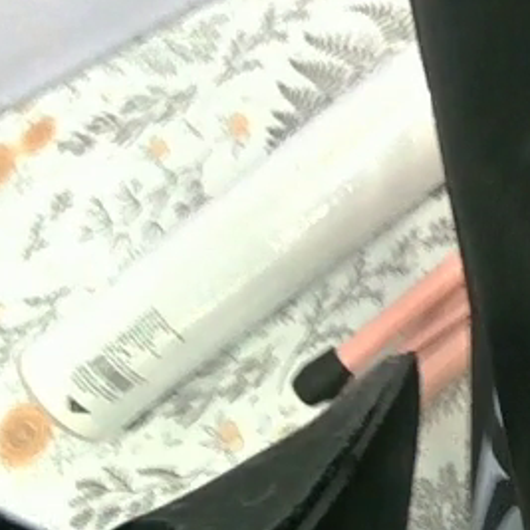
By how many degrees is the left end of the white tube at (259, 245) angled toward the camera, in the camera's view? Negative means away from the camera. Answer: -7
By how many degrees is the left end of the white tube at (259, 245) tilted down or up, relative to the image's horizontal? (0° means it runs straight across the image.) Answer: Down by 39°
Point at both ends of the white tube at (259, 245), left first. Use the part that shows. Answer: (51, 414) and (447, 93)
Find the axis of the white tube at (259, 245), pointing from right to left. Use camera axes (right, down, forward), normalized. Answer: x=-0.76, y=0.64, z=0.12
